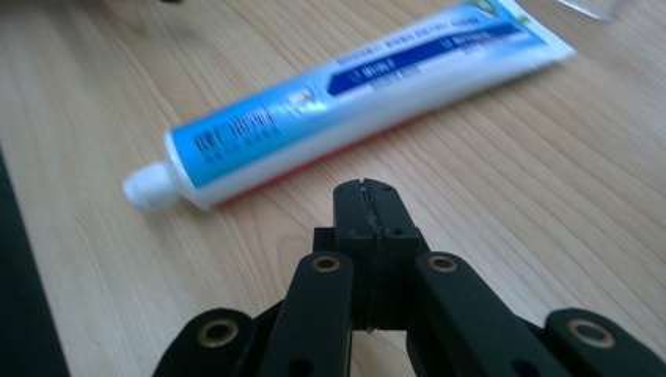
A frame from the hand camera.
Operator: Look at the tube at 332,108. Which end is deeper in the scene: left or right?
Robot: Right.
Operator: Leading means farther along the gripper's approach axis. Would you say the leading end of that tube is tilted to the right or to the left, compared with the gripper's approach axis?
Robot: Right.
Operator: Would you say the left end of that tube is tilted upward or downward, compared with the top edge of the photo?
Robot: Down.
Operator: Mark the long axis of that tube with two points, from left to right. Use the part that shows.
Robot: 127,199 and 563,7
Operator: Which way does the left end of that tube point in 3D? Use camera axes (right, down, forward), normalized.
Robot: [-0.88, 0.43, -0.19]
